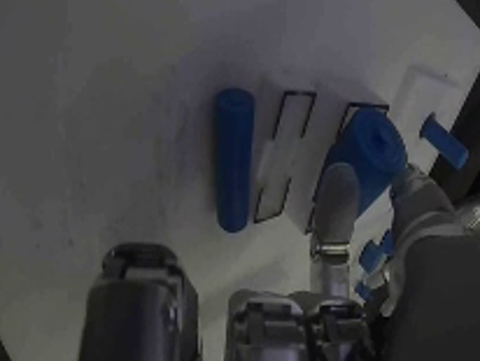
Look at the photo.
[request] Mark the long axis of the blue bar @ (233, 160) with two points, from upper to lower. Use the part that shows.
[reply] (234, 87) and (236, 231)
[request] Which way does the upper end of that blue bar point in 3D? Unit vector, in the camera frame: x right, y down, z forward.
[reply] x=-0.02, y=-0.79, z=-0.61
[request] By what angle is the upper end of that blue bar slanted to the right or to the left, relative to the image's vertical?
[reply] left by 1 degree
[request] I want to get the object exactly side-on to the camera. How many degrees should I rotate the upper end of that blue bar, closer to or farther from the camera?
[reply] turn it farther from the camera by 36 degrees
